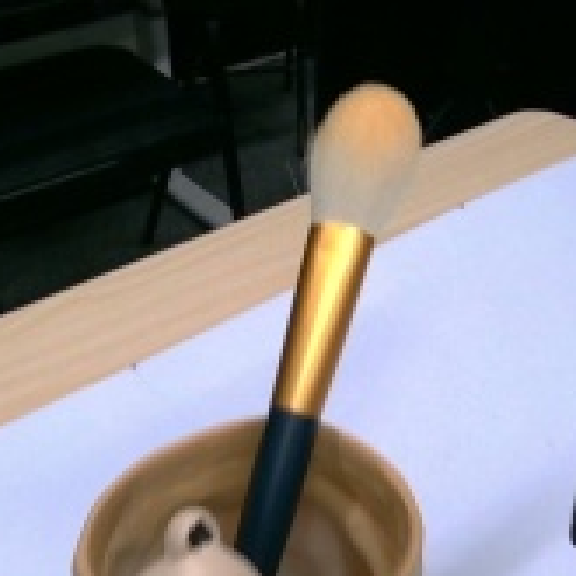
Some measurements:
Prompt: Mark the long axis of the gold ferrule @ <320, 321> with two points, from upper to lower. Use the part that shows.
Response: <344, 224> and <296, 414>

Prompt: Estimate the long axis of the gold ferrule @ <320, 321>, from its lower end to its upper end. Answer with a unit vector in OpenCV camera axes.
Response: x=0.24, y=-0.95, z=0.19

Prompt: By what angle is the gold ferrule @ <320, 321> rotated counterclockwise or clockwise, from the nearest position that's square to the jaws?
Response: 15° clockwise

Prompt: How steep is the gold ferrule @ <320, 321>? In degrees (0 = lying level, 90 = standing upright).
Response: 43°

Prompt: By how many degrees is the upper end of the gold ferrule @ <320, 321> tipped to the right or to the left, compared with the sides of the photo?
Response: 14° to the right

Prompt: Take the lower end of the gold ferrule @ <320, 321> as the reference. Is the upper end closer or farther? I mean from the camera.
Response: Farther

